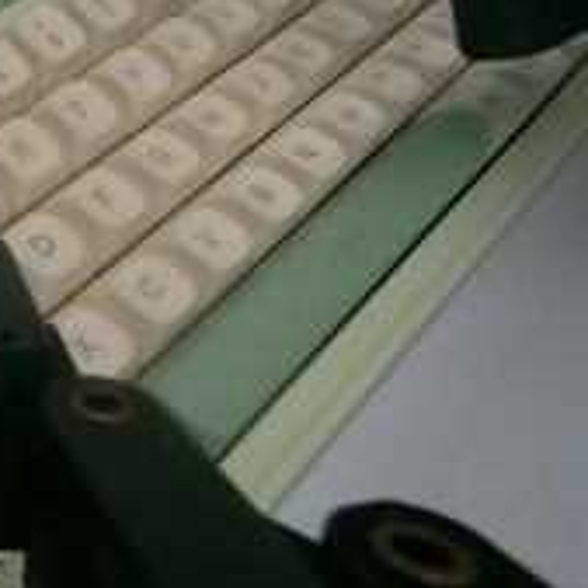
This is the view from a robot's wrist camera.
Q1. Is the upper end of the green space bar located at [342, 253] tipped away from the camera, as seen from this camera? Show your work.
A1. Ends: upper [545, 39]; lower [179, 426]
Axis, lower to upper (right, down, forward): [0.46, -0.55, 0.70]
Result: Yes.

